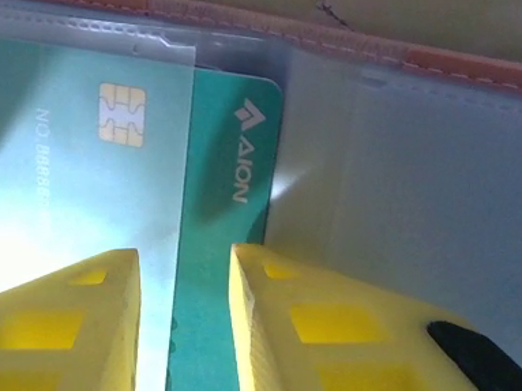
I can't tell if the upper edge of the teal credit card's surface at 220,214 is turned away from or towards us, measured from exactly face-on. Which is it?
towards
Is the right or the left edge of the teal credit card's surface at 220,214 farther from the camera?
left
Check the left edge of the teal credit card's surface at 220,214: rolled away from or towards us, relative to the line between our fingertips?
away
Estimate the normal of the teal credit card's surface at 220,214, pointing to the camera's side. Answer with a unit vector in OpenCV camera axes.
x=-0.09, y=0.54, z=-0.84
